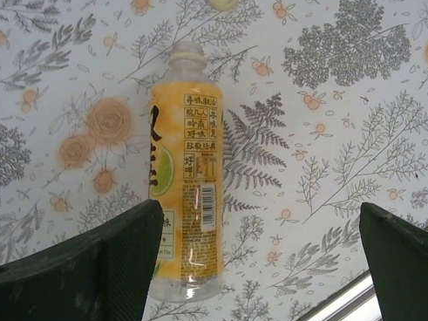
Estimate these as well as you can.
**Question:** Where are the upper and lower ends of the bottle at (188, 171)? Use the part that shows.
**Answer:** (184, 42) and (193, 301)

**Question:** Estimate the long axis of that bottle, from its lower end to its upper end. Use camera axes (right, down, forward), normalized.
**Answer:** [-0.04, -0.99, 0.09]

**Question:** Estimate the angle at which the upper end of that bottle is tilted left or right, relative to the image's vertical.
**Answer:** 2° left

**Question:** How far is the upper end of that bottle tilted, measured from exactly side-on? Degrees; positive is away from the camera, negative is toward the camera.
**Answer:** 4

